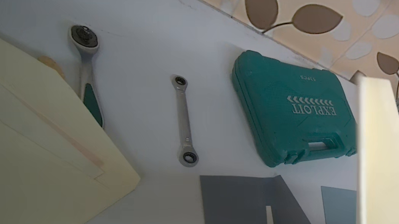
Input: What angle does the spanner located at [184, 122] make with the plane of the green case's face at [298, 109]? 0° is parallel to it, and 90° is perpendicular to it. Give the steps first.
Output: Ends: upper [178, 75]; lower [189, 166]
Axis, lower to upper (right, down, forward): [-0.05, -0.82, 0.57]
Other normal: [0.29, -0.53, -0.80]
Result: 2 degrees.
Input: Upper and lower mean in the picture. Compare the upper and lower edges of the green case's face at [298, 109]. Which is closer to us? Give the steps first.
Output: Normal (right, down, forward): [0.29, -0.53, -0.80]
Result: Lower.
